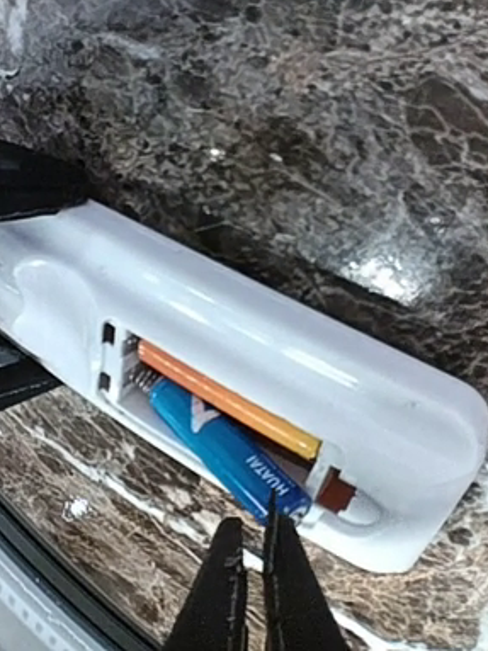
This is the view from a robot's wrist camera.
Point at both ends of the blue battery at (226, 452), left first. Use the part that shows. (155, 383) and (298, 519)
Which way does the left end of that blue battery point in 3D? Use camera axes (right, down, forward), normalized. [-0.70, -0.59, 0.41]
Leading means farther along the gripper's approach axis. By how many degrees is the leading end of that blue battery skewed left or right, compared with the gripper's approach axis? 47 degrees left
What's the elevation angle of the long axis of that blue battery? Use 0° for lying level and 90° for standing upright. 11 degrees
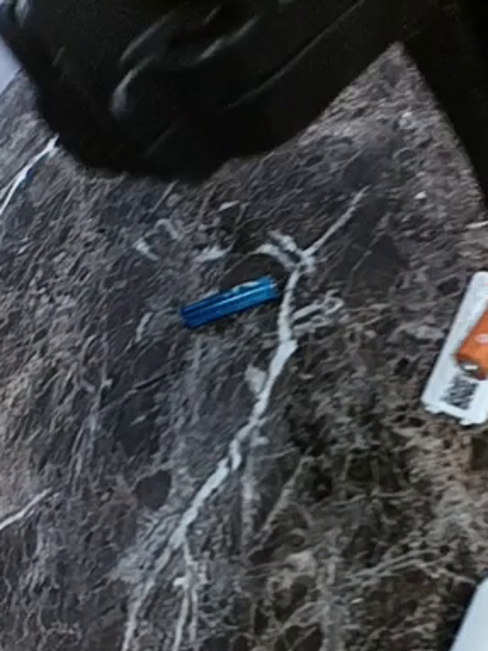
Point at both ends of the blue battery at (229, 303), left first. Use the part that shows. (183, 320) and (276, 285)
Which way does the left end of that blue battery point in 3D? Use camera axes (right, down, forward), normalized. [-0.91, 0.33, 0.24]
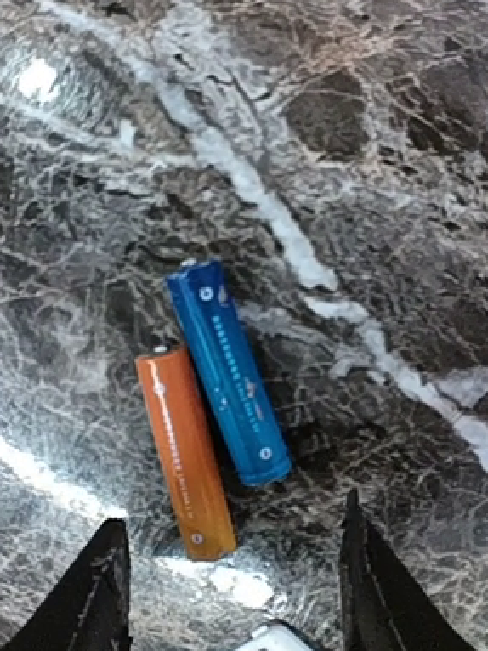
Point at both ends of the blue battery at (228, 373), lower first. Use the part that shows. (269, 483) and (188, 262)
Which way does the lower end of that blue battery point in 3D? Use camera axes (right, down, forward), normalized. [0.33, 0.93, 0.14]
